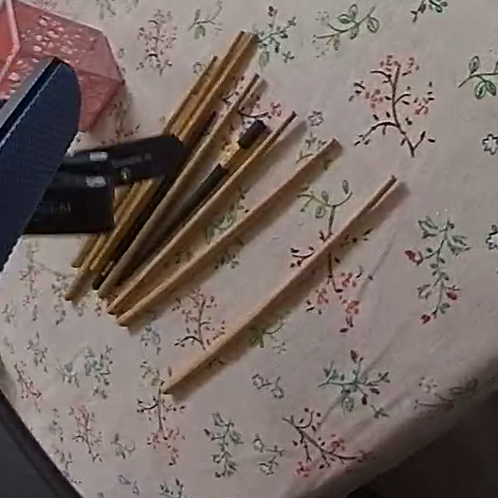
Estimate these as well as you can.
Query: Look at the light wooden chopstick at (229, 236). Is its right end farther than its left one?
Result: nope
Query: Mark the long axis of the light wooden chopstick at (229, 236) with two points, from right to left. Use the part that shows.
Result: (335, 140) and (119, 323)
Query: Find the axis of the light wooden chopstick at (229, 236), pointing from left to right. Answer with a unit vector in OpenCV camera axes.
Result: [0.61, -0.54, -0.59]
